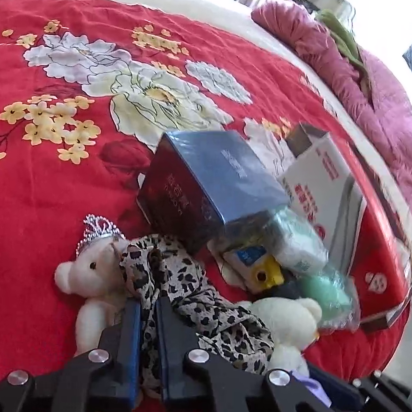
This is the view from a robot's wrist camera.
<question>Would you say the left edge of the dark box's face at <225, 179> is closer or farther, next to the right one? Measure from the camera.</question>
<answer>Closer.</answer>
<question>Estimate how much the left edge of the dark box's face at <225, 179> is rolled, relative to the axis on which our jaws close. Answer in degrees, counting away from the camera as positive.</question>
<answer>-16</answer>
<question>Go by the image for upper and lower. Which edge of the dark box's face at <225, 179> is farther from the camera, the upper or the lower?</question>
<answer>The upper edge.</answer>
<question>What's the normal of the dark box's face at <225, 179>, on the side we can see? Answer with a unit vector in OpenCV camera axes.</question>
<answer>(0.45, -0.56, -0.70)</answer>
